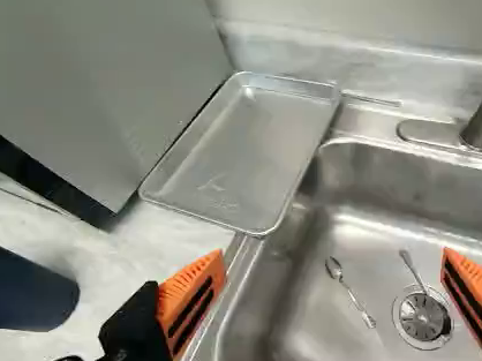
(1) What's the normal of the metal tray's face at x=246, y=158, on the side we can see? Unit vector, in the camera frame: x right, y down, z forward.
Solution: x=-0.30, y=-0.57, z=-0.77
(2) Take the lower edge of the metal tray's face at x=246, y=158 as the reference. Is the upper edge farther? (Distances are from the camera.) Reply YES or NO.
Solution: YES
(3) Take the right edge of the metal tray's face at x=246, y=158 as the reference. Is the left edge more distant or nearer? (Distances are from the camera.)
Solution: More distant
